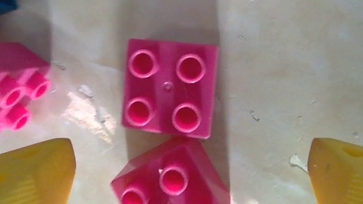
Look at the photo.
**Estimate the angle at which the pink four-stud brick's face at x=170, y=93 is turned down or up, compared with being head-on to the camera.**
down by 9 degrees

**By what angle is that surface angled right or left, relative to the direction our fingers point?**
left by 7 degrees

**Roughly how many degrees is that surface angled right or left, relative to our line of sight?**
left by 10 degrees

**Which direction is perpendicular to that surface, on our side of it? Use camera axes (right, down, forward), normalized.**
x=-0.13, y=0.18, z=-0.97

